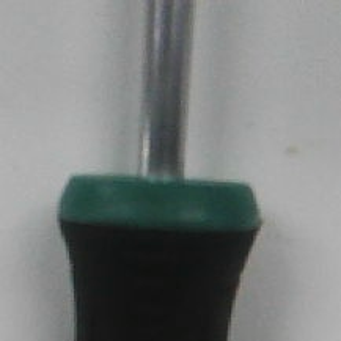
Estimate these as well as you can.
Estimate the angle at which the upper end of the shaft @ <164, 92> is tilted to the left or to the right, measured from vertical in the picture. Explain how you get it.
Ends: upper <168, 0>; lower <161, 178>
Result: 2 deg to the right.
